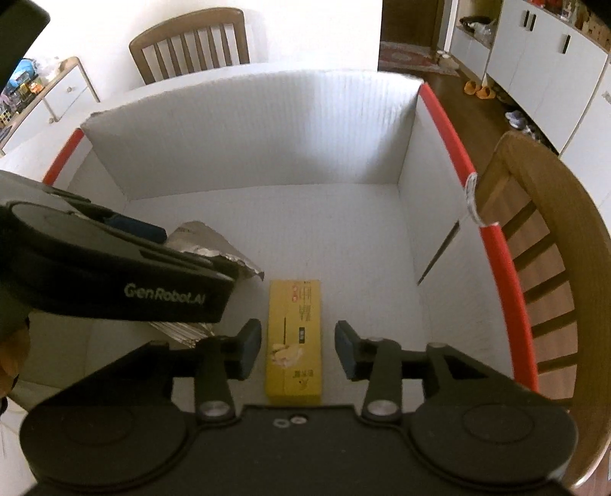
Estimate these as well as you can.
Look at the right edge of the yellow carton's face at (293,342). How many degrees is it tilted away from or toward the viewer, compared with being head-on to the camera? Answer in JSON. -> {"direction": "toward", "degrees": 5}
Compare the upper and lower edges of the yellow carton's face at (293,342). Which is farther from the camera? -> Upper.
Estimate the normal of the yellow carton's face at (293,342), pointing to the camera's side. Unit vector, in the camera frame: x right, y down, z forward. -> [-0.05, -0.53, -0.84]
